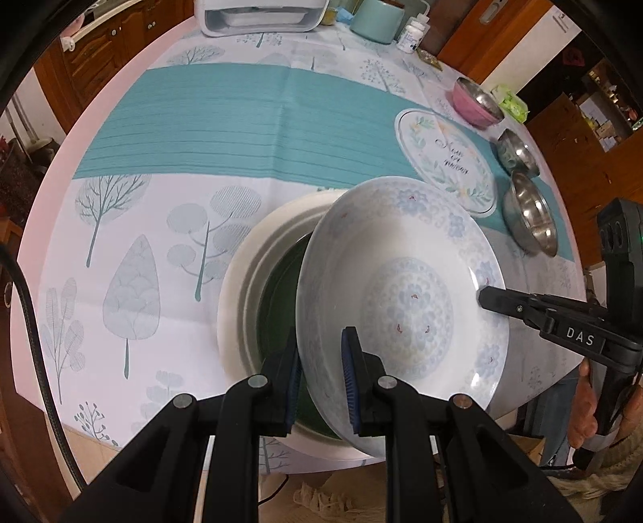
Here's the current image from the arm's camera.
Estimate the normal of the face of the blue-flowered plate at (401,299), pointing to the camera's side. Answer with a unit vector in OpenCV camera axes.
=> (0.34, -0.23, -0.91)
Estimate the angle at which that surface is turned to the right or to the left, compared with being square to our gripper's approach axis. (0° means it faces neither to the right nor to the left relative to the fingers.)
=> Right by 21 degrees.
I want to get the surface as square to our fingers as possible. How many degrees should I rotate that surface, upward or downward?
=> Turn it down by 27 degrees.
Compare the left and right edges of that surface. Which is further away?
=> Right.
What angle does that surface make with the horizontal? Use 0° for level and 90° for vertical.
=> 6 degrees.
